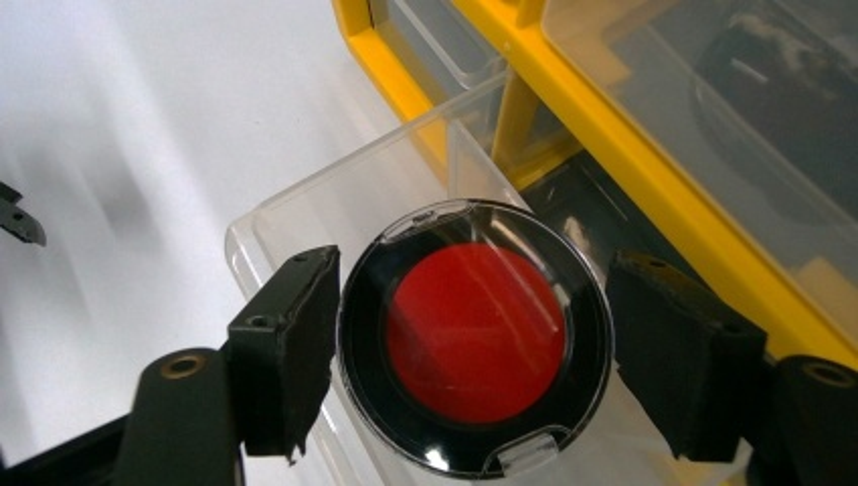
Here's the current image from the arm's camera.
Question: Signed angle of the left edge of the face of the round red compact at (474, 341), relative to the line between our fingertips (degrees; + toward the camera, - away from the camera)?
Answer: -1

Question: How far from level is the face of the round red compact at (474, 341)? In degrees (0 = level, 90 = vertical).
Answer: 4 degrees

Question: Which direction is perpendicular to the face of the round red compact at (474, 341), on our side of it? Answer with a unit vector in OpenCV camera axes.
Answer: (-0.01, -0.28, -0.96)

